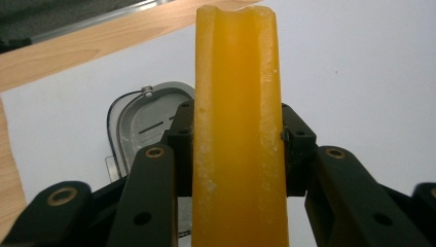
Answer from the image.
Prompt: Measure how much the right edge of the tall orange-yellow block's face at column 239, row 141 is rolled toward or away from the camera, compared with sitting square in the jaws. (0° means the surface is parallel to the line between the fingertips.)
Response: Away from the camera by 1°.

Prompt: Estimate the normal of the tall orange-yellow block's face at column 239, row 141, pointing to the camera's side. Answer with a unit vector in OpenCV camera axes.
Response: [0.02, -0.22, -0.98]

